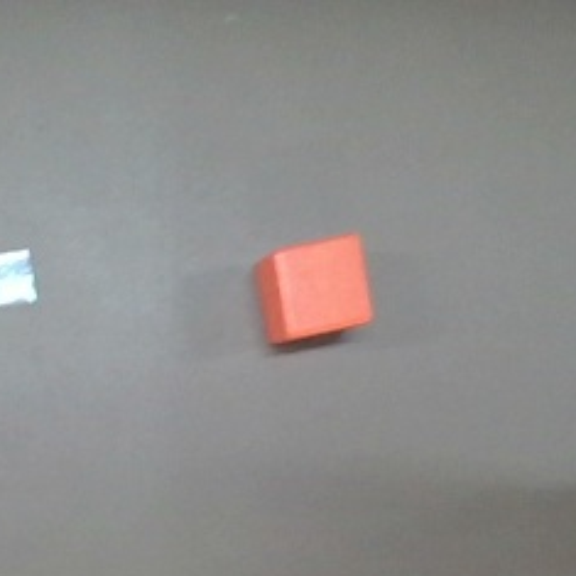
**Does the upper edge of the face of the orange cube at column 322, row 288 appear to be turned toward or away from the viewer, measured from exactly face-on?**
Away from the viewer

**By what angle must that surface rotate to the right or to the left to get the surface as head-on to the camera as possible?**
Turn it 15 degrees to the left

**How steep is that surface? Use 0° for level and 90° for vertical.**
2 degrees

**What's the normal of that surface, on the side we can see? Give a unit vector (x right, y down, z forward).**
x=0.22, y=-0.14, z=-0.96

